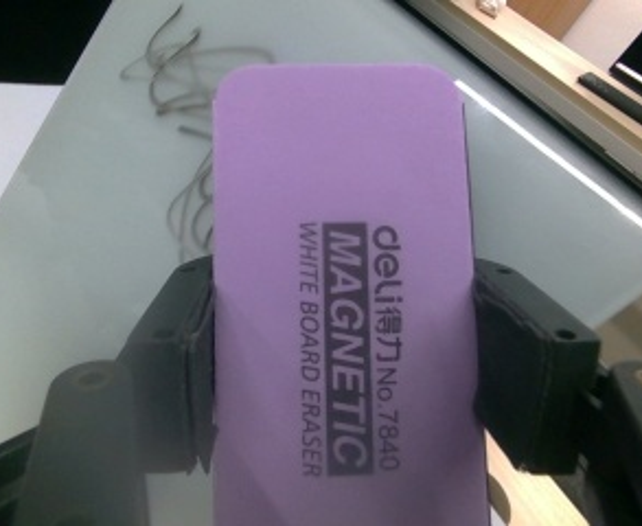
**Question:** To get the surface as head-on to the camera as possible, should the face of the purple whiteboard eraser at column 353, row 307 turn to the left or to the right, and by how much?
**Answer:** Turn it 5° left

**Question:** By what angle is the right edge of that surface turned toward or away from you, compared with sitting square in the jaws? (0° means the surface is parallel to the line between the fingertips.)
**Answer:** 2° toward

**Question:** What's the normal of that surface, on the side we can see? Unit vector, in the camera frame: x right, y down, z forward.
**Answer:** x=0.02, y=-0.09, z=-1.00

